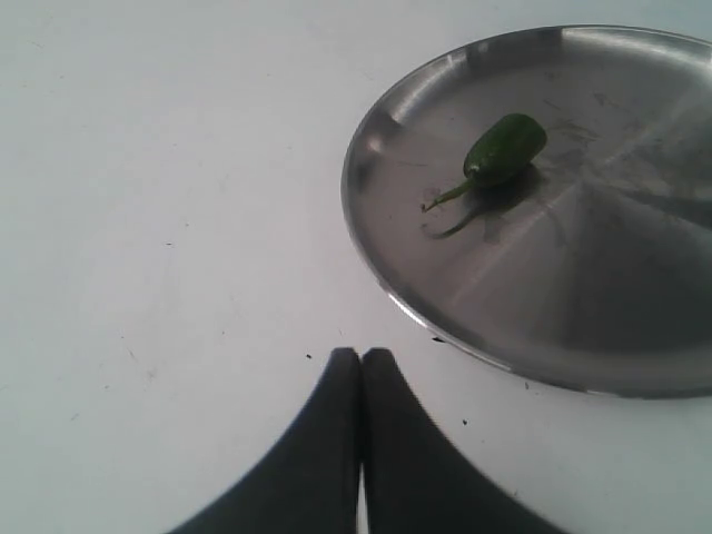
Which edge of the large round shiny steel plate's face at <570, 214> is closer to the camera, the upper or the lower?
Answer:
the lower edge
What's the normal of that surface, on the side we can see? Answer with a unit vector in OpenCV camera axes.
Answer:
(-0.14, -0.60, -0.79)
